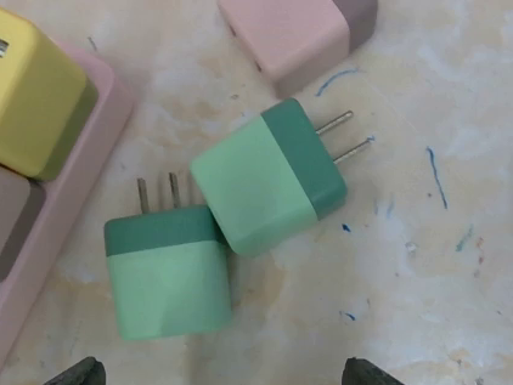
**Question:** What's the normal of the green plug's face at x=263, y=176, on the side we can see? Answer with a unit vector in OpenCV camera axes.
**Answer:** x=-0.16, y=-0.19, z=-0.97

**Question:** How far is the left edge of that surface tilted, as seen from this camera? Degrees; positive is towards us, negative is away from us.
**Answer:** -8

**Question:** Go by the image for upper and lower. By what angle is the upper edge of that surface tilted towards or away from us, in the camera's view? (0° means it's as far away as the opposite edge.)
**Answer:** away from us by 13°

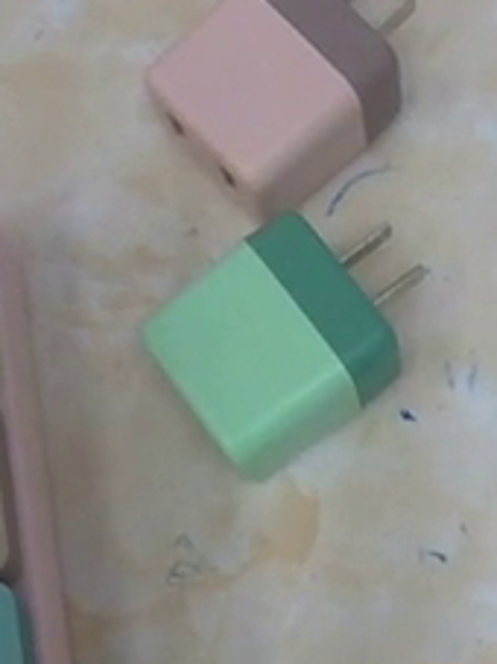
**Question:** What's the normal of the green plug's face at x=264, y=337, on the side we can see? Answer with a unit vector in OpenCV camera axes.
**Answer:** x=-0.17, y=-0.37, z=-0.91

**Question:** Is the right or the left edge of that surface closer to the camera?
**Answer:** the right edge

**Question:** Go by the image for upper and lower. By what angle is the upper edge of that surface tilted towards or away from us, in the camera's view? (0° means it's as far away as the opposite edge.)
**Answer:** away from us by 22°

